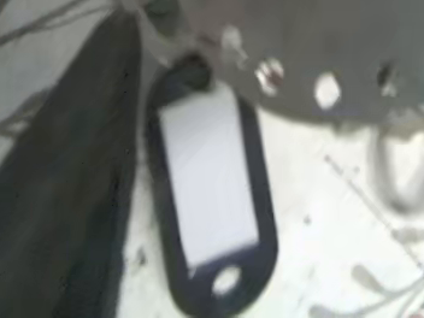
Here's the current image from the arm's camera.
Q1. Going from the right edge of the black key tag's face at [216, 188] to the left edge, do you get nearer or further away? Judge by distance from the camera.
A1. Nearer

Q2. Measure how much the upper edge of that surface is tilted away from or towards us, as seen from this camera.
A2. 23 degrees towards

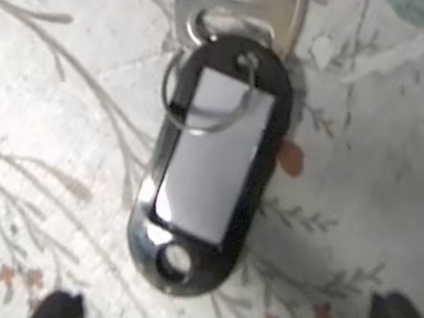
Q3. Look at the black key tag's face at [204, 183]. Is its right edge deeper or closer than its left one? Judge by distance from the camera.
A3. Closer

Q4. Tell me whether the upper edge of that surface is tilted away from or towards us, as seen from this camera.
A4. Towards

